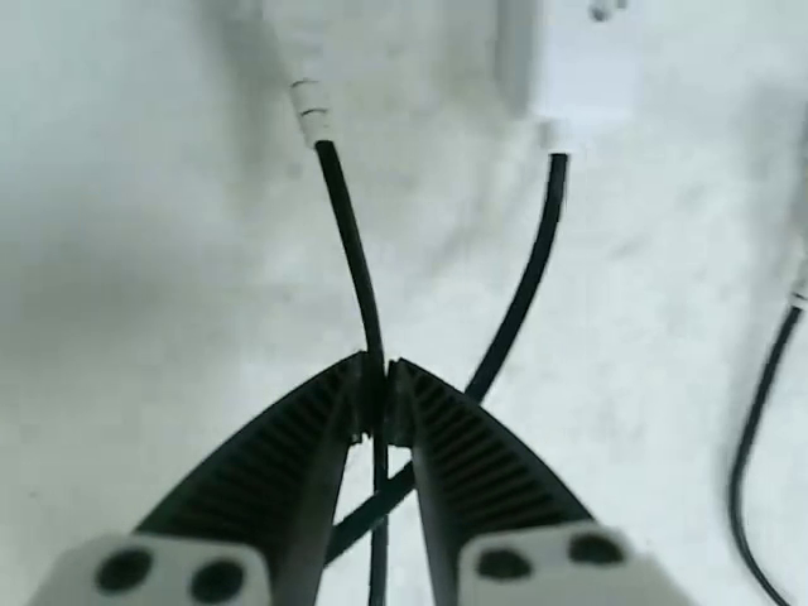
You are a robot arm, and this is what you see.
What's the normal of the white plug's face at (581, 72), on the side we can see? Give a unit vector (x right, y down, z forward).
[0.16, 0.22, -0.96]

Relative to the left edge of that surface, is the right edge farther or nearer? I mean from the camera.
farther

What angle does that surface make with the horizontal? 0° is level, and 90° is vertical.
4°

